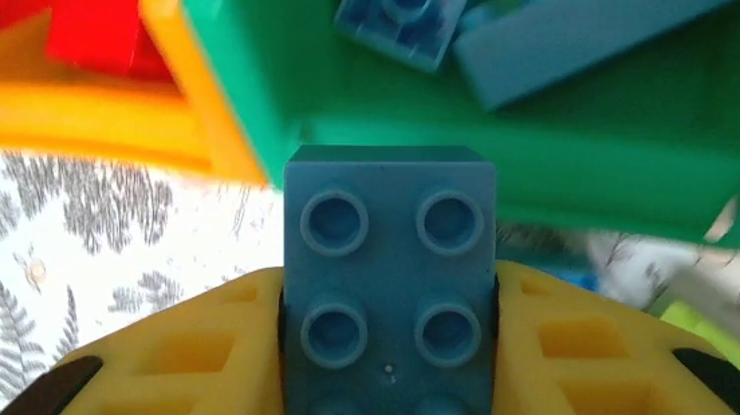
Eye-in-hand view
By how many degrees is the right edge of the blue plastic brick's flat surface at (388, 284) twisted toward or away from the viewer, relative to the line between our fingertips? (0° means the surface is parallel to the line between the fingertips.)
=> 0°
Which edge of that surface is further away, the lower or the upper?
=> lower
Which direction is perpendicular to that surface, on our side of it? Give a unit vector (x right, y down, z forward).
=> [-0.02, 0.20, -0.98]
